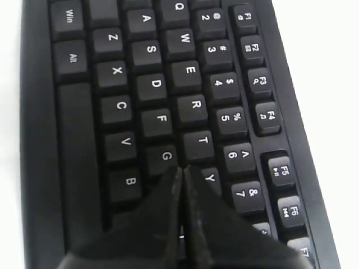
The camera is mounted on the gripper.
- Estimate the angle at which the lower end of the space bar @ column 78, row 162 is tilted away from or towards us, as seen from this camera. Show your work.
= Ends: lower column 85, row 246; upper column 71, row 84
Axis, upper to lower (right, down, forward): x=0.16, y=0.97, z=-0.16
Result: 7 deg towards us
